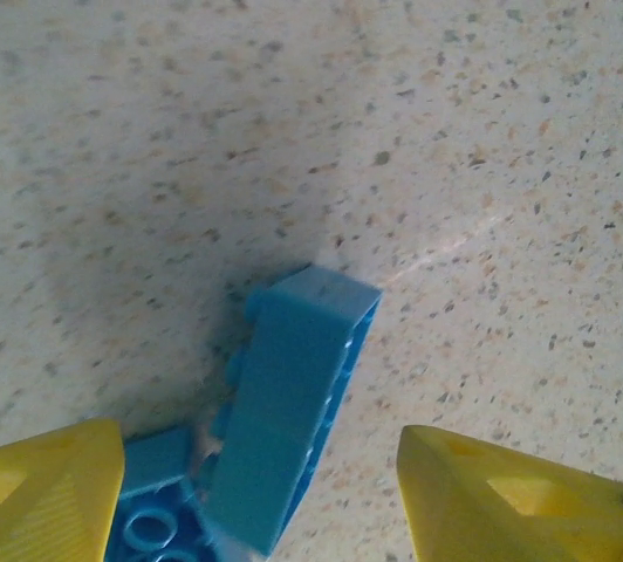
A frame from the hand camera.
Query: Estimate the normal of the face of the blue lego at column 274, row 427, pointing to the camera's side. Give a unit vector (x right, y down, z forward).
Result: (-0.31, 0.17, -0.94)
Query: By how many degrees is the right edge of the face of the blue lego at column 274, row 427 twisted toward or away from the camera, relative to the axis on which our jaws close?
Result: 24 deg toward the camera
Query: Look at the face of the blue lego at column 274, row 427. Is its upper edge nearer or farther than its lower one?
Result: nearer
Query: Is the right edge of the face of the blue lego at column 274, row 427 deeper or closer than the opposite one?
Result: closer
